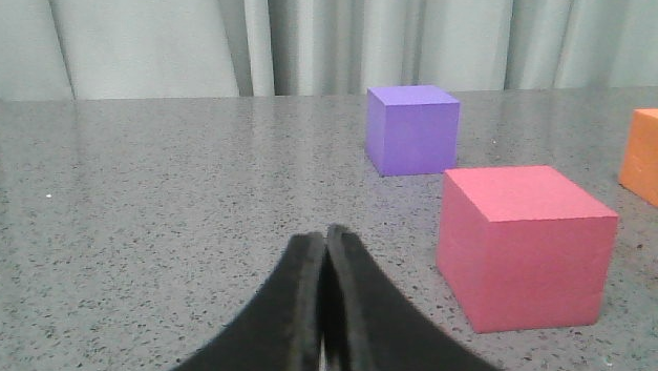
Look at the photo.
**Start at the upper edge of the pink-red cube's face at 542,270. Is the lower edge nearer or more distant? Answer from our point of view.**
More distant.

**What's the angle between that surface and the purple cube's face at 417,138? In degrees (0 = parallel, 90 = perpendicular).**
4°.

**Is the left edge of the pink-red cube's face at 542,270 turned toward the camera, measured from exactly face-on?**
Yes.

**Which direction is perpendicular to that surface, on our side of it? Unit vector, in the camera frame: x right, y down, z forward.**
x=0.12, y=0.42, z=-0.90

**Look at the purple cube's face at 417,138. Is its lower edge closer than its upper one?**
No.

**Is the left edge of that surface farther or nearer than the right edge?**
Nearer.

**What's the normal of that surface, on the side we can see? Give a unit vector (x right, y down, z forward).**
x=0.19, y=0.43, z=-0.89

